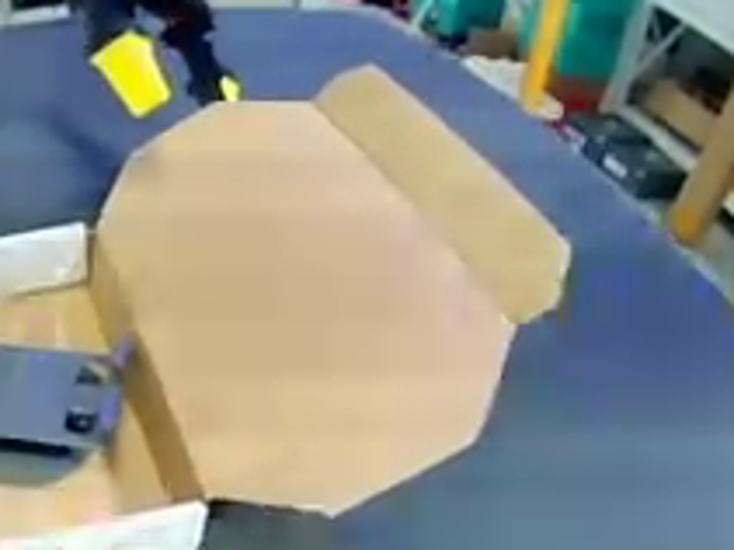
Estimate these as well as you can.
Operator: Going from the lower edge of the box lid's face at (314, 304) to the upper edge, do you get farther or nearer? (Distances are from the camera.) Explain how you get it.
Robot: Normal (right, down, forward): (-0.20, -0.60, -0.77)
Result: farther
